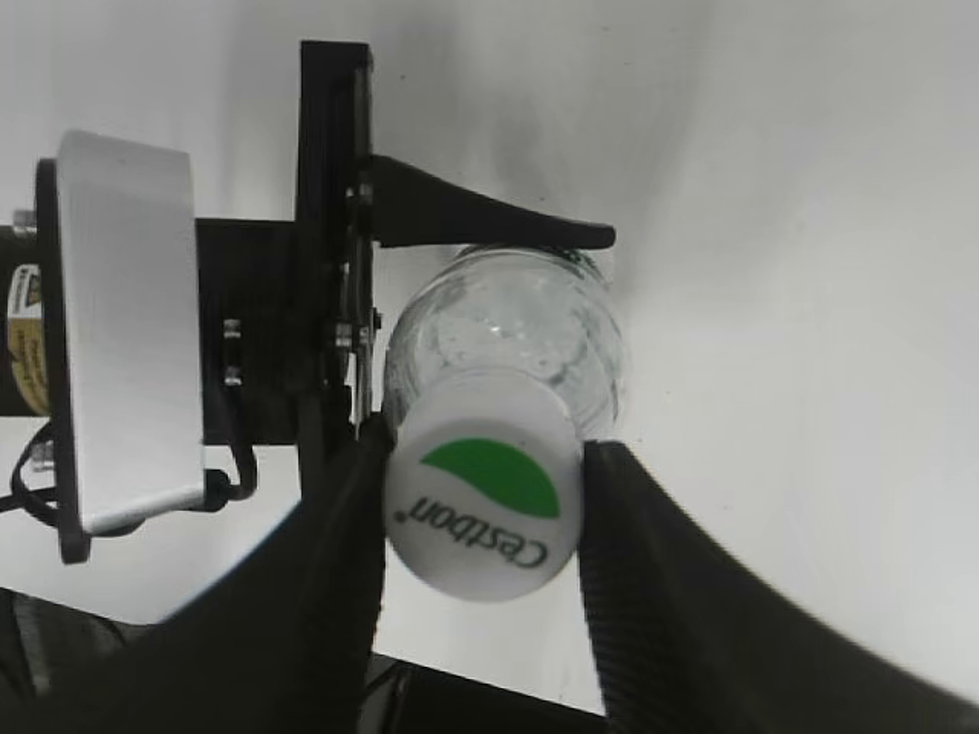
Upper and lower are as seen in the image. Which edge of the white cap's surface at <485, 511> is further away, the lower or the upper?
Lower.
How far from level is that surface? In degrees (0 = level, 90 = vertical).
11°.
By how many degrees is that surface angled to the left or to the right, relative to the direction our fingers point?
7° left.
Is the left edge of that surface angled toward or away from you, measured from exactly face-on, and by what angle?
7° away.
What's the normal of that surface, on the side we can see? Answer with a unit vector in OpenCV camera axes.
x=-0.10, y=0.29, z=-0.95
